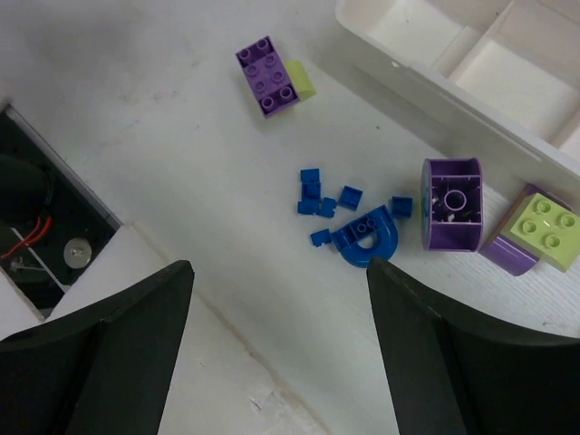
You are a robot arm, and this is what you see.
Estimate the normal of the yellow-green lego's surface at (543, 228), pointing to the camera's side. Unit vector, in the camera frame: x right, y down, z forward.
x=-0.25, y=-0.08, z=-0.96
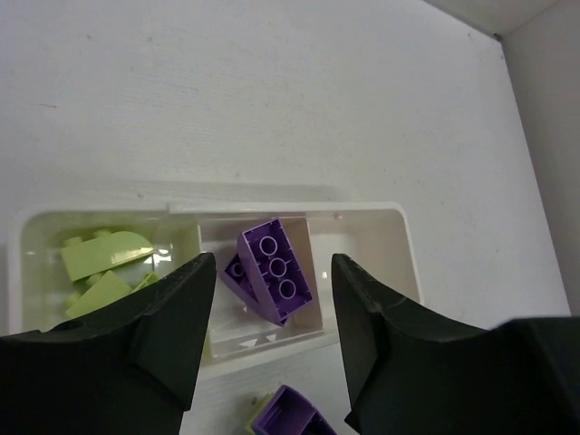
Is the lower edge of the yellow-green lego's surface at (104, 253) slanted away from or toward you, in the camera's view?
toward
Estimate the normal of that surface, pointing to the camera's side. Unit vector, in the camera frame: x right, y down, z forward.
x=0.51, y=-0.23, z=-0.83
